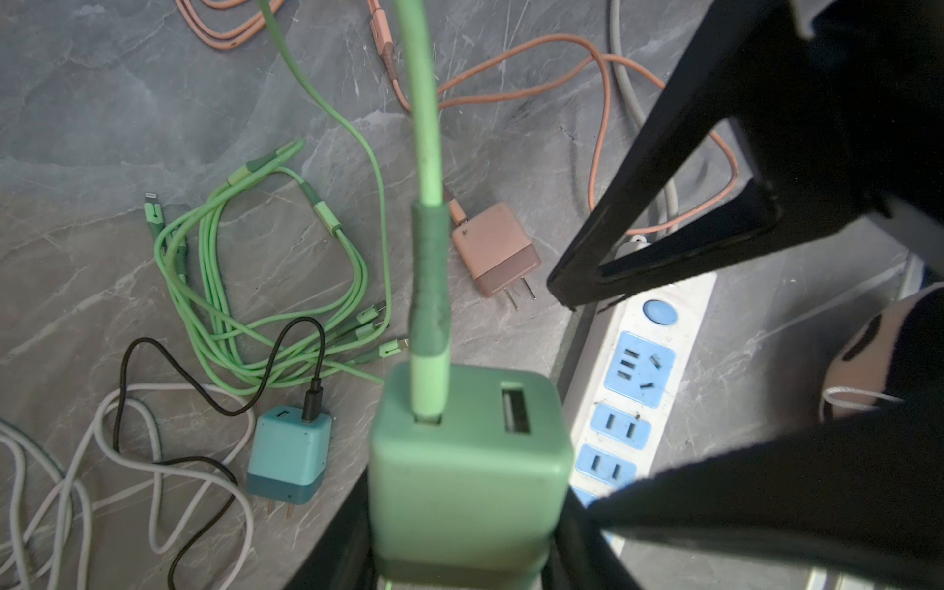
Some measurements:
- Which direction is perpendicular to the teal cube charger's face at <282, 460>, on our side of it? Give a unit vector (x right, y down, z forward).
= [0.01, -0.01, -1.00]
